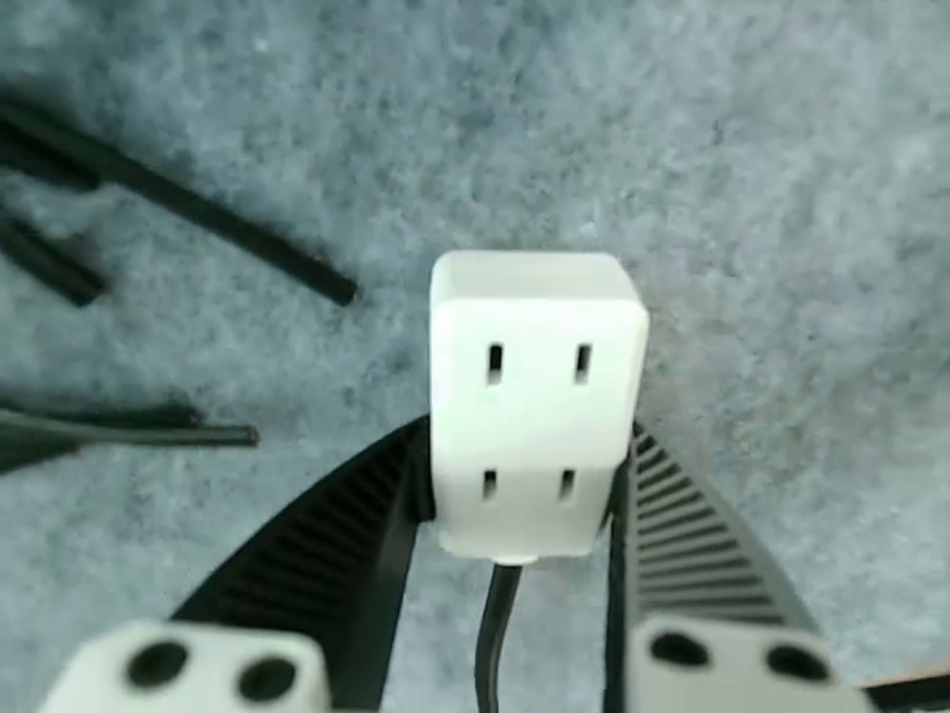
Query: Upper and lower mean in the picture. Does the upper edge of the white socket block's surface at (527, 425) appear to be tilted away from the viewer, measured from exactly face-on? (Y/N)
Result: N
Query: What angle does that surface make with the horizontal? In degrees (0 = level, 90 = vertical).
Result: 2°.
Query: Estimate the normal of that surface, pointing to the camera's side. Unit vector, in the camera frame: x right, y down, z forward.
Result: x=0.00, y=0.52, z=-0.85
